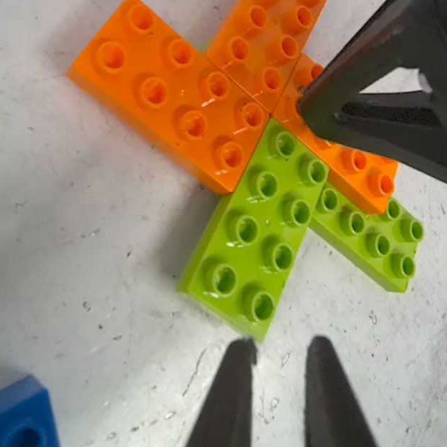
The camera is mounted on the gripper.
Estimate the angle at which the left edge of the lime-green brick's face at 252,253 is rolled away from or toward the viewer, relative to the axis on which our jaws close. 33° toward the viewer
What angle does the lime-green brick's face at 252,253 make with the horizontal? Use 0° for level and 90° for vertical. 1°
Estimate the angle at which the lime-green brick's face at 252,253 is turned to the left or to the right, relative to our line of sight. 33° to the right
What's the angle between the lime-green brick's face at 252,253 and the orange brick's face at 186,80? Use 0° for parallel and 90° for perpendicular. 6°
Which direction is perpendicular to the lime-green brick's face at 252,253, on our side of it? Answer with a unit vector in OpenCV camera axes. x=0.50, y=-0.02, z=-0.87
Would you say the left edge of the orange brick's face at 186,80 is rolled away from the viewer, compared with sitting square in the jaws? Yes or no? No
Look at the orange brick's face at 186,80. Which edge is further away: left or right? The right edge
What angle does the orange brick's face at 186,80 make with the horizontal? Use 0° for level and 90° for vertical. 7°
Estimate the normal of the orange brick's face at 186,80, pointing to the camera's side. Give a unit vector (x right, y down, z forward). x=0.46, y=0.07, z=-0.89
